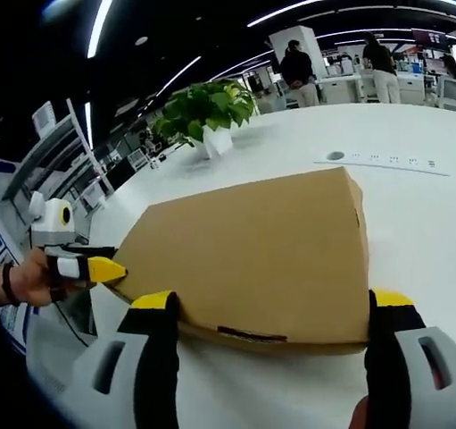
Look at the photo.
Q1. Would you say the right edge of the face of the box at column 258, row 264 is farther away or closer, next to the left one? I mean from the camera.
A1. closer

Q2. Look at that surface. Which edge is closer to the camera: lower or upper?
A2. the lower edge

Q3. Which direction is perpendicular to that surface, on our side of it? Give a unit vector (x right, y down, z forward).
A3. [-0.45, -0.71, -0.54]

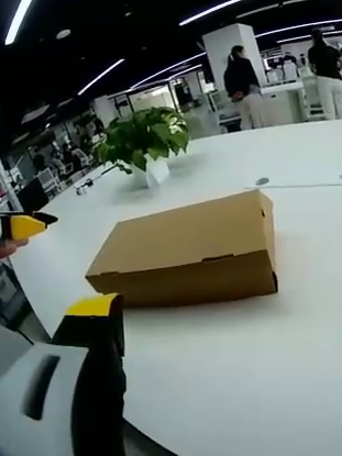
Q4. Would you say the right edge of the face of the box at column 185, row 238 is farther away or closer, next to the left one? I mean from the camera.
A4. closer

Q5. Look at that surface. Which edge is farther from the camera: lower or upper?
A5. the upper edge

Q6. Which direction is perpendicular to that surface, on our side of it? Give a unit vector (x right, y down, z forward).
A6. [-0.41, -0.78, -0.48]

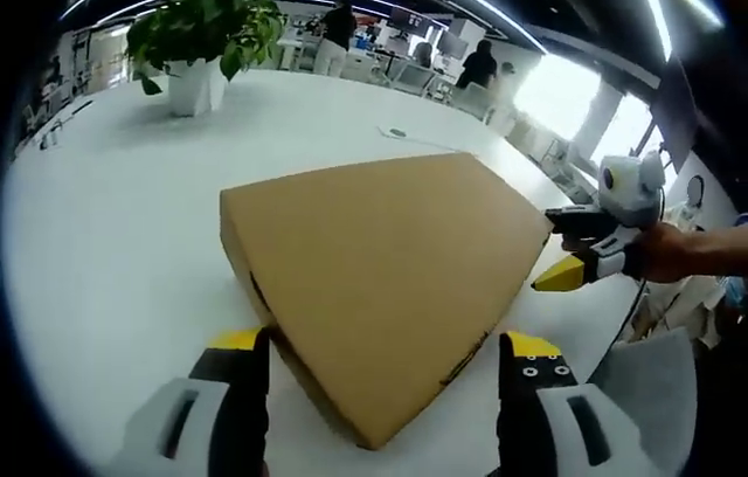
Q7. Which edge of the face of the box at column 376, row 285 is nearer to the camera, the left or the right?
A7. the left edge

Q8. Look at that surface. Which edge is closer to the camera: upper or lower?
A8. the lower edge

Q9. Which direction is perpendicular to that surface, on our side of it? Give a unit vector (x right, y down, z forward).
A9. [0.30, -0.65, -0.69]

